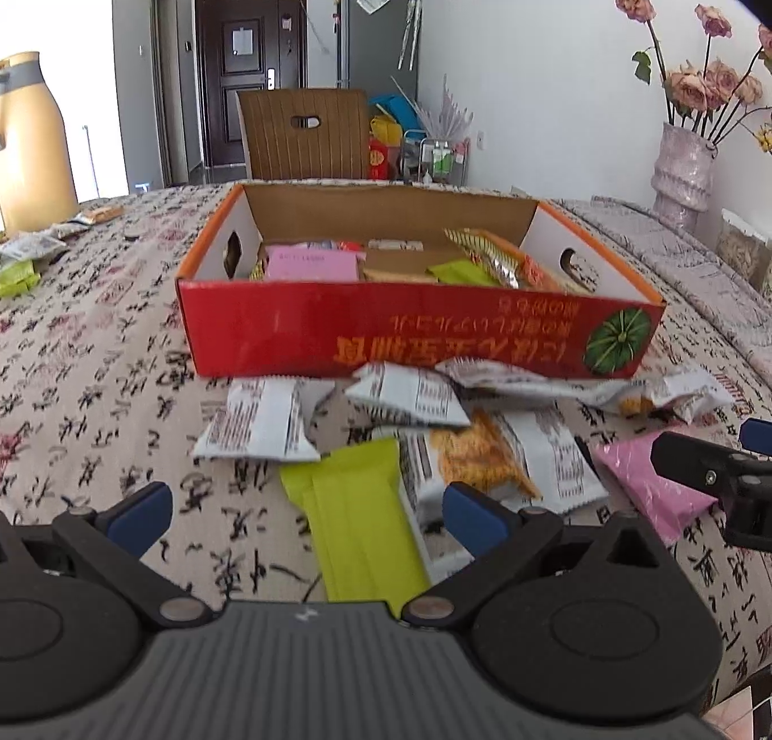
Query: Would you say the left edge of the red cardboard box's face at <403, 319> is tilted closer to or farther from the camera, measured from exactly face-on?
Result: closer to the camera
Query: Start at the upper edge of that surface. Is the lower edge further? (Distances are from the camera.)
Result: yes
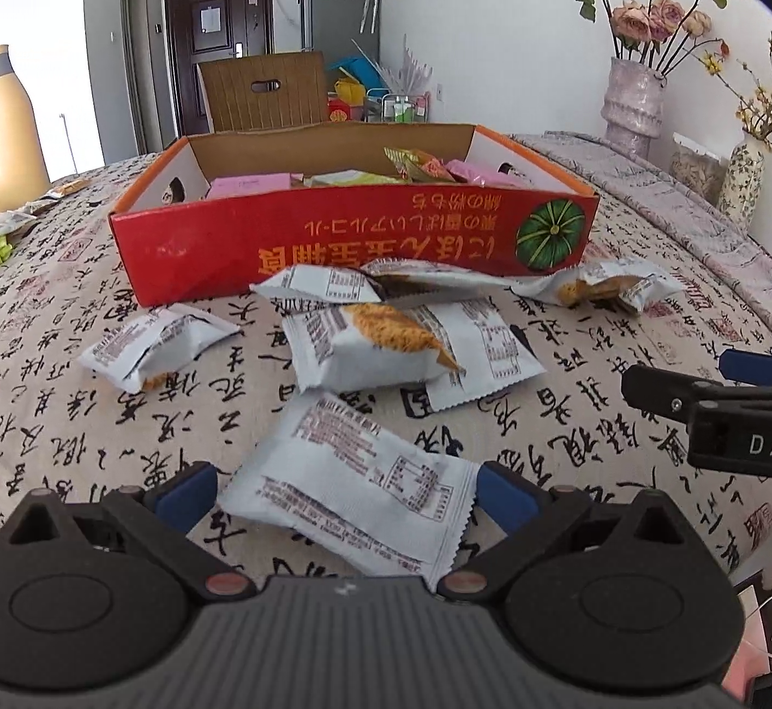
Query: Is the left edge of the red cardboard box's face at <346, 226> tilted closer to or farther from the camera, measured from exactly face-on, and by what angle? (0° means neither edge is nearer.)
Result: 9° closer to the camera
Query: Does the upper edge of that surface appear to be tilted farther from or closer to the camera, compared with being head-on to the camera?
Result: closer to the camera
